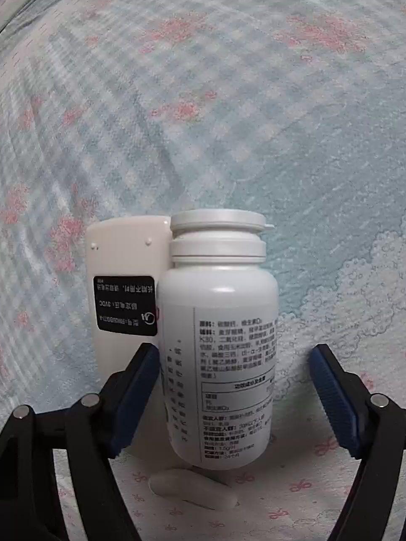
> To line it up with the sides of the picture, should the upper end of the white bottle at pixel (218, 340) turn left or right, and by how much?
Turn it 1° left.
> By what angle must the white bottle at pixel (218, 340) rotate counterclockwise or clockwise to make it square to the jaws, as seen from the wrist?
Turn it 1° counterclockwise.
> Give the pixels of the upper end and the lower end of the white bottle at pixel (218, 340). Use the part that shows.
(220, 208) and (218, 470)
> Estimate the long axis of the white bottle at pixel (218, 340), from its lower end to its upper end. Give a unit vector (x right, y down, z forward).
[0.02, -1.00, -0.02]
